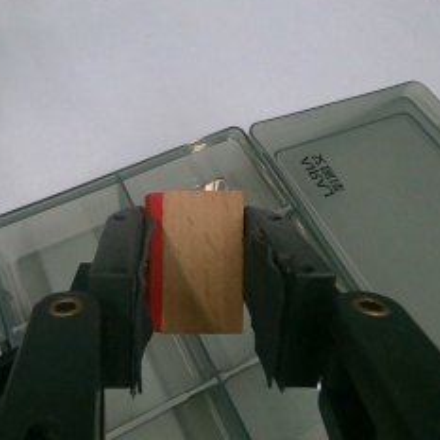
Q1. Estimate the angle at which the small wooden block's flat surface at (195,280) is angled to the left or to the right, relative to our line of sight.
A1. Right by 4°.

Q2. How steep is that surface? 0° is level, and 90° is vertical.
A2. 39°.

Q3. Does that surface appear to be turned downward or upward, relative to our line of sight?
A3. Down.

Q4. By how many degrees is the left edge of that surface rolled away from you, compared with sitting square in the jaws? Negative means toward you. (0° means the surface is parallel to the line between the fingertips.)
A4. 2

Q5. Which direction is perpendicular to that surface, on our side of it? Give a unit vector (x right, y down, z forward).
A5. x=0.12, y=0.23, z=-0.97

